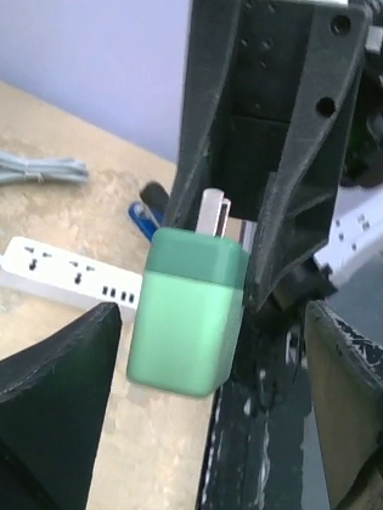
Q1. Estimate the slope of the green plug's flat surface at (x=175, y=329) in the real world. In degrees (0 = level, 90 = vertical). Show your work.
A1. Normal (right, down, forward): x=-0.24, y=0.01, z=-0.97
Up: x=0.39, y=-0.60, z=-0.69
Result: 55 degrees

